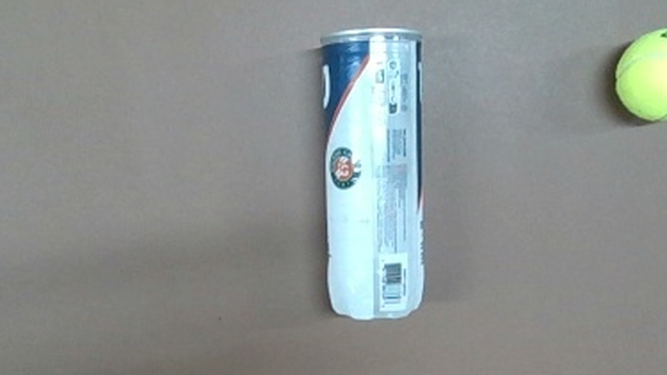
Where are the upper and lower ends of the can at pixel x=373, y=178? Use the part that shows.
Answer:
x=367, y=30 and x=379, y=318
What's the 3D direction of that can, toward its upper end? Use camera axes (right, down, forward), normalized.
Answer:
(-0.05, -1.00, -0.08)
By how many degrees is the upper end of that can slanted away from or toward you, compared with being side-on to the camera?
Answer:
toward by 4 degrees
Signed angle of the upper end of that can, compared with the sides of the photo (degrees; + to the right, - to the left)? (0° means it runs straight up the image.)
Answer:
-2
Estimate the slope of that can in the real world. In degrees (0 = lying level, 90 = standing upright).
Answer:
1 degree
